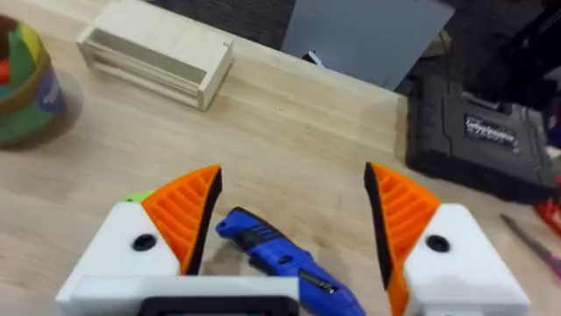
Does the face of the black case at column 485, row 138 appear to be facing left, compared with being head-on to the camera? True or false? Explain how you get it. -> Normal (right, down, forward): x=0.19, y=-0.43, z=-0.88
Result: false
